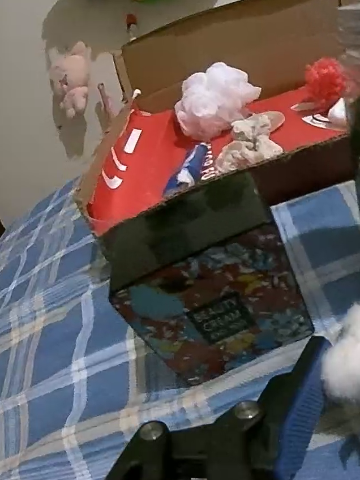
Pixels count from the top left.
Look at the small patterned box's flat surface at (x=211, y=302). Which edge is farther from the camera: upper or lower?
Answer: The lower edge.
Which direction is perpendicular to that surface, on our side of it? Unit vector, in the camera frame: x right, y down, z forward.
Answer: x=0.02, y=0.55, z=-0.83
